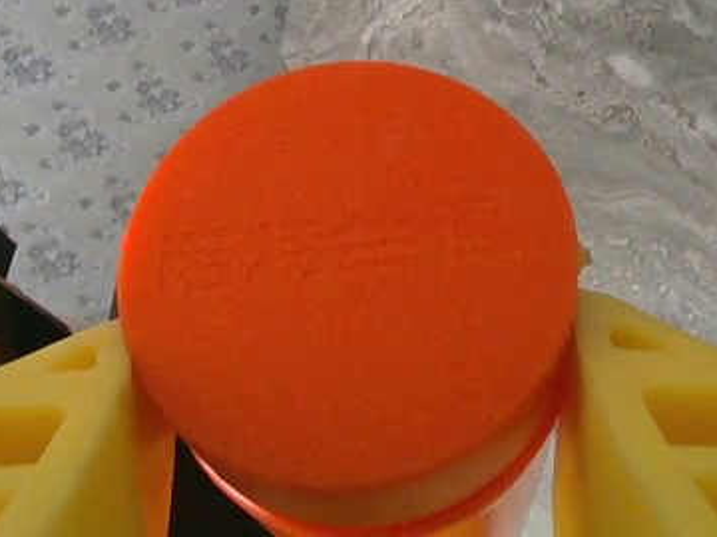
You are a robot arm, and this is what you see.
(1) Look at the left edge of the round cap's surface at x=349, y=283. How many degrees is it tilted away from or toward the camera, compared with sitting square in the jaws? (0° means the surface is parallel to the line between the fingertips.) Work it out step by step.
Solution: Normal (right, down, forward): (-0.07, -0.35, -0.93)
Line between the fingertips: (1.00, -0.02, 0.01)
Result: 4° away from the camera
